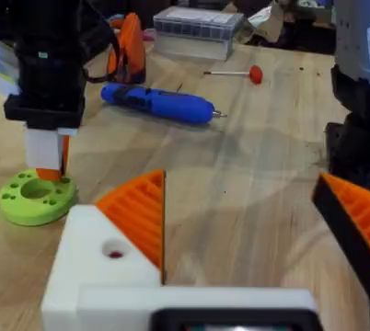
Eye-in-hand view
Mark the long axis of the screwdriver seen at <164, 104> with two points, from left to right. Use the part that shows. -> <101, 89> and <226, 118>
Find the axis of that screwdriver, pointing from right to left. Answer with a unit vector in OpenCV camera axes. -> x=-0.93, y=-0.27, z=0.27
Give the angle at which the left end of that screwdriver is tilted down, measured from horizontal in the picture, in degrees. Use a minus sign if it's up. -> -13
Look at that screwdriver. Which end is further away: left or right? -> Left
